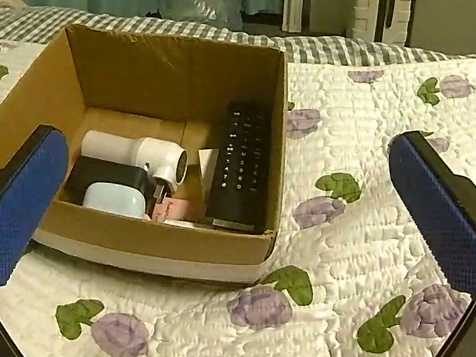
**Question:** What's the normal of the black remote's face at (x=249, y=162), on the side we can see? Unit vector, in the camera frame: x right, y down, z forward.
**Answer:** x=0.13, y=-0.65, z=-0.75

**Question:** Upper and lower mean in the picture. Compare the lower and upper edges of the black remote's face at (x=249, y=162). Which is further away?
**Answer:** upper

